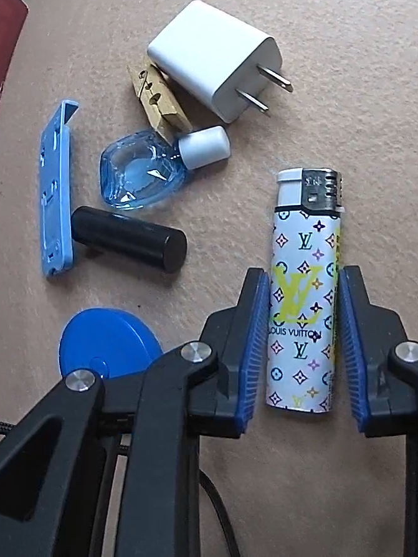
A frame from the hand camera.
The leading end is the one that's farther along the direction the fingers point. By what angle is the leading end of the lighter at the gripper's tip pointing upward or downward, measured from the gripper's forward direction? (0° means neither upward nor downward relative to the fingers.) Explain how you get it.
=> Ends: upper <308, 168>; lower <298, 412>
Axis, lower to upper (right, down, forward): (0.07, -1.00, 0.01)
Fingers: (0.22, -0.49, 0.84)
Result: 59° up.
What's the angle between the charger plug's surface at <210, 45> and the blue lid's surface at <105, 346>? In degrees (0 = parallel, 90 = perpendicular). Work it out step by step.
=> Normal (right, down, forward): (-0.39, -0.06, -0.92)
Other normal: (-0.34, -0.08, -0.94)
Result: 3°.
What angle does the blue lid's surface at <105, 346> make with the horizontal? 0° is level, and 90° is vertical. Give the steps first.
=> Normal (right, down, forward): (-0.34, -0.08, -0.94)
Up: (-0.37, -0.07, -0.93)
Result: 2°.
